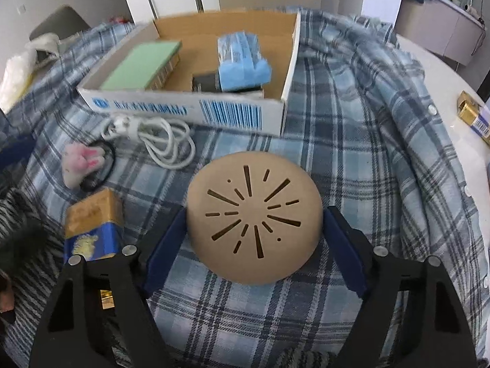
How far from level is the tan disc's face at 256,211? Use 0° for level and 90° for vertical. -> 1 degree
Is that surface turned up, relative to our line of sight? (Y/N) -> Y
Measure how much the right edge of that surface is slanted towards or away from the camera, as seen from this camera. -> towards by 2 degrees
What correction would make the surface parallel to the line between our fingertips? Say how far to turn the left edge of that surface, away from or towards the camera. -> turn it towards the camera by 3 degrees
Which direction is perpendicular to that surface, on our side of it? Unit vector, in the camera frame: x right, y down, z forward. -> [-0.08, -0.40, -0.91]
